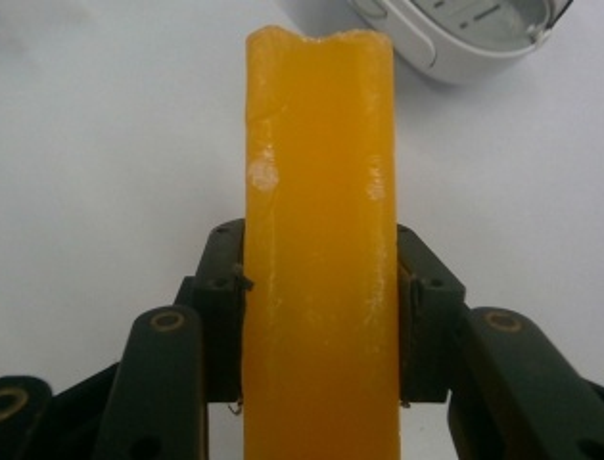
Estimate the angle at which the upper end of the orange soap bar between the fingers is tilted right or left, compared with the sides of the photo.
2 degrees left

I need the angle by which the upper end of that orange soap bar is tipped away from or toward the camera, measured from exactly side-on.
4 degrees away from the camera

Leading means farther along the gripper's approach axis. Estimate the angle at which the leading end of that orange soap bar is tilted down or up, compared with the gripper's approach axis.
67 degrees up

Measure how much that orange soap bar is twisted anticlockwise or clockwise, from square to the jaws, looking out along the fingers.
2 degrees anticlockwise

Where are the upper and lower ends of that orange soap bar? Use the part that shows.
(311, 23) and (328, 459)

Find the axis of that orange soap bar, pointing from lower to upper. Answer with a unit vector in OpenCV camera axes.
(-0.03, -1.00, 0.08)

